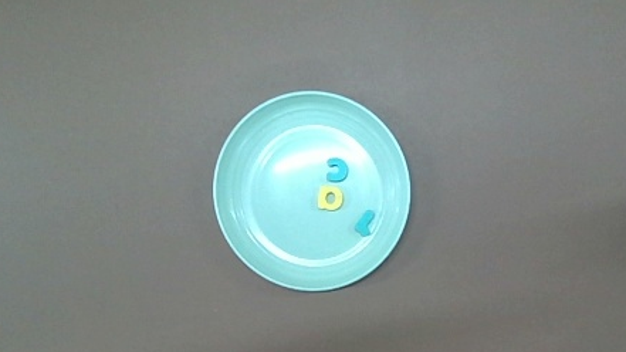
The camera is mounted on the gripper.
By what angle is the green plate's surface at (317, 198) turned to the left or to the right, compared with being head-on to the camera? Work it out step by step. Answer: Normal (right, down, forward): [-0.10, -0.05, -0.99]
Result: left by 5°
